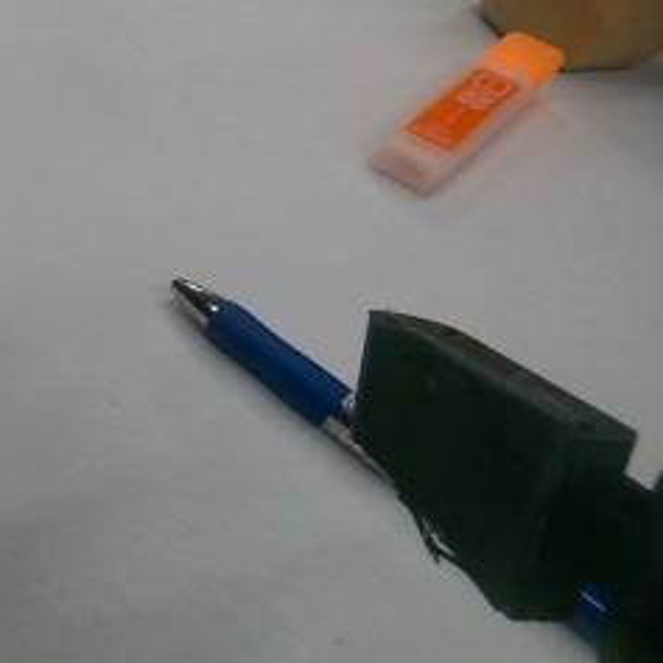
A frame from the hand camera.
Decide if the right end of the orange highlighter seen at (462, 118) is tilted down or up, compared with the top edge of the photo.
up
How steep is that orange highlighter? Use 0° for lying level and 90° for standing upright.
4 degrees
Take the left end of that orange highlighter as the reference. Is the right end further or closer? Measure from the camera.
further
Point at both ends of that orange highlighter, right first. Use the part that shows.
(552, 44) and (388, 181)
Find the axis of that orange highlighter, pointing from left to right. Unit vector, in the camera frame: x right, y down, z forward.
x=0.52, y=-0.54, z=0.66
